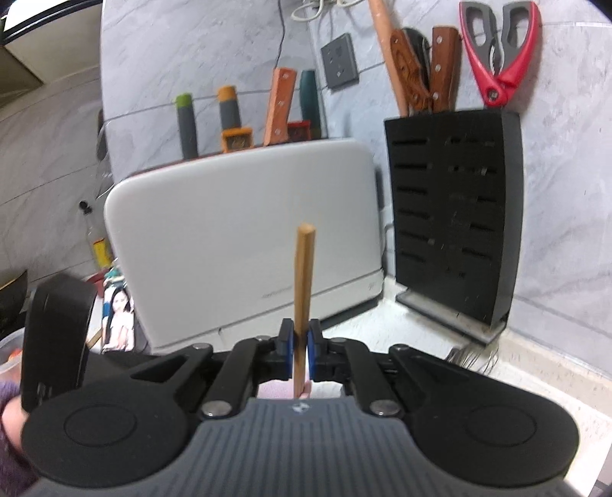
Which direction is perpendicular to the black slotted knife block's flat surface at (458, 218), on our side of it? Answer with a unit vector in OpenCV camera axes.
x=-0.88, y=0.27, z=-0.40
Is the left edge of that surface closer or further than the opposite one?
Further.
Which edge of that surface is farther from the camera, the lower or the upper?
The lower edge.
